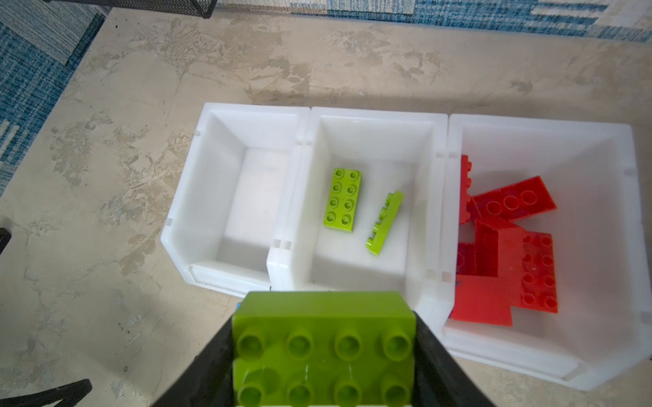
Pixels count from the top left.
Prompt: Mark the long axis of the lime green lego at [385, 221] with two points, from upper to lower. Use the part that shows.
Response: [397, 190] and [372, 252]

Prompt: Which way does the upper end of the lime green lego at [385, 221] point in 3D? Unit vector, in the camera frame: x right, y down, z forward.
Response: x=0.40, y=-0.92, z=0.00

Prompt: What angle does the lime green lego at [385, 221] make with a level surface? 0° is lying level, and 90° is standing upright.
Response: 9 deg

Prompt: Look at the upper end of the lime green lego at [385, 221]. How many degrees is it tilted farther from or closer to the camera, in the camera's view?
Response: farther by 2 deg

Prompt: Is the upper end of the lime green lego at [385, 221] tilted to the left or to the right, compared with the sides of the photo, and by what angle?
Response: right by 22 deg

